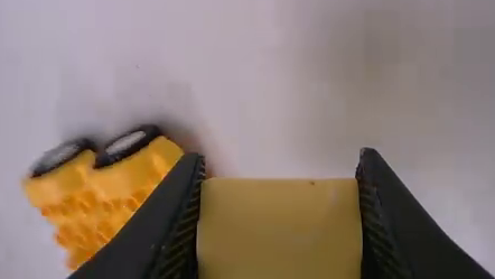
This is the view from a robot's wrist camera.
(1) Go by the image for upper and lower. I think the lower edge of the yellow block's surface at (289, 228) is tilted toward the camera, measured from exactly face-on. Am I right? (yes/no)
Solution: yes
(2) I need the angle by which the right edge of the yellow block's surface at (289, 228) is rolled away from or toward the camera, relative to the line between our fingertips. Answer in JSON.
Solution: {"direction": "away", "degrees": 1}
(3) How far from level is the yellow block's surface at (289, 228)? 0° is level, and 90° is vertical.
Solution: 60 degrees
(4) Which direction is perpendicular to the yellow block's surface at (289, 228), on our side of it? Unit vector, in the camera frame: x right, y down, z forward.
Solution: (-0.05, -0.34, -0.94)
